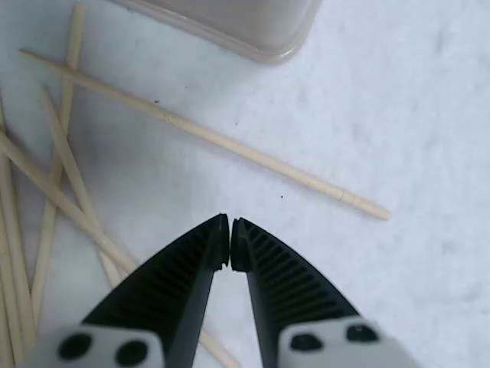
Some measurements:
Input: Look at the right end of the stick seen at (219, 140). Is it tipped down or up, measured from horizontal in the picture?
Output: Down
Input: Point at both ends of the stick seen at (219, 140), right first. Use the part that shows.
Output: (390, 216) and (19, 51)
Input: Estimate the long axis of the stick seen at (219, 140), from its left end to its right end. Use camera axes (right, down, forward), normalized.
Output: [0.91, 0.41, -0.04]
